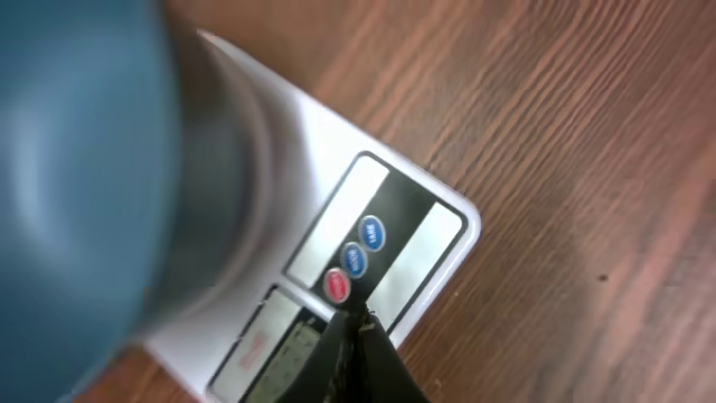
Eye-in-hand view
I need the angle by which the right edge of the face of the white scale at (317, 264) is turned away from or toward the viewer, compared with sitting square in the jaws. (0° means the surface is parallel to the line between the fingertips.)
toward by 11°
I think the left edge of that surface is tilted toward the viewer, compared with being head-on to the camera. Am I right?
no
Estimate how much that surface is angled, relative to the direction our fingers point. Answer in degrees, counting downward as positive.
-24
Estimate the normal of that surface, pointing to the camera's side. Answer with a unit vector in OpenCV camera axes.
(-0.19, 0.04, -0.98)
